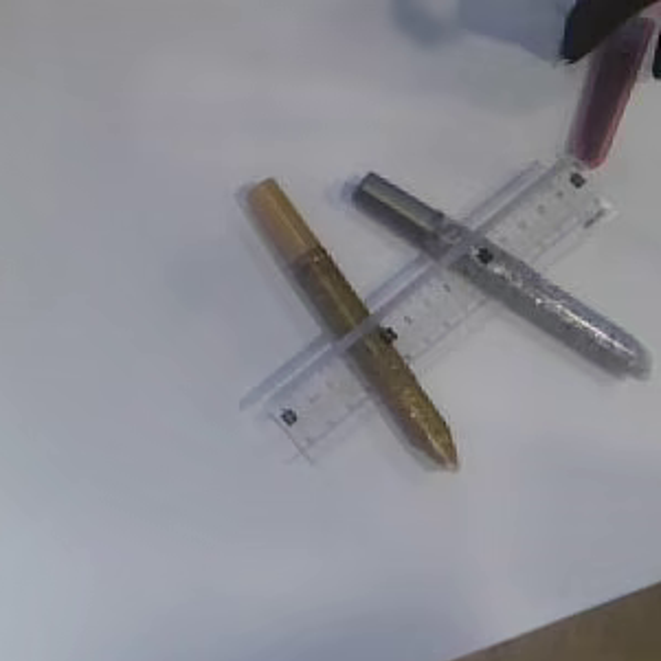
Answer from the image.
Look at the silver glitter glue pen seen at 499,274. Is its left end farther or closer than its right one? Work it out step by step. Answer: Ends: left 360,181; right 649,374
Axis, right to left (right, down, forward): [-0.80, -0.58, -0.13]
Result: Closer.
